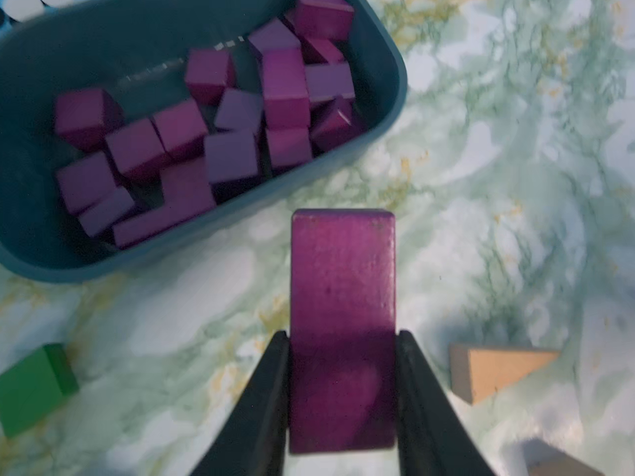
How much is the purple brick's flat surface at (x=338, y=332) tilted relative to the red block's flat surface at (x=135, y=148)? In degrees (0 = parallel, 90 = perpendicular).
12 deg.
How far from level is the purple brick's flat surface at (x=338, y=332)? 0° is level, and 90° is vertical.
14 deg.
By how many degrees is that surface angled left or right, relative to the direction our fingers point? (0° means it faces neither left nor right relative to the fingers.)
Right by 5 deg.
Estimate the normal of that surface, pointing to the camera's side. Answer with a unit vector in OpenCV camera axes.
(0.01, 0.06, -1.00)
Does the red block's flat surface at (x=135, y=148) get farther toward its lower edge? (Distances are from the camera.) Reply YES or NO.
NO
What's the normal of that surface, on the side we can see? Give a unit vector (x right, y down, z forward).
(0.04, -0.15, -0.99)
